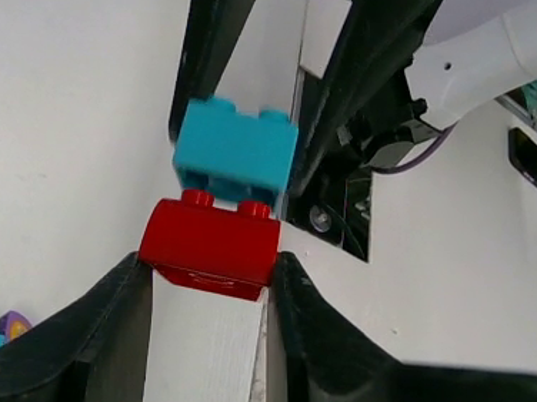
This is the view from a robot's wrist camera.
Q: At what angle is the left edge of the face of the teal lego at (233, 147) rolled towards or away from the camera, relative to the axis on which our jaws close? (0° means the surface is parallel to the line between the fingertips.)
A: 3° away
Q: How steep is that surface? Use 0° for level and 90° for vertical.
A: 36°
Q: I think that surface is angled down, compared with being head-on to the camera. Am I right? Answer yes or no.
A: no
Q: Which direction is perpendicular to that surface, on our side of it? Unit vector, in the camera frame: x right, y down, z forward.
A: x=0.03, y=-0.34, z=-0.94
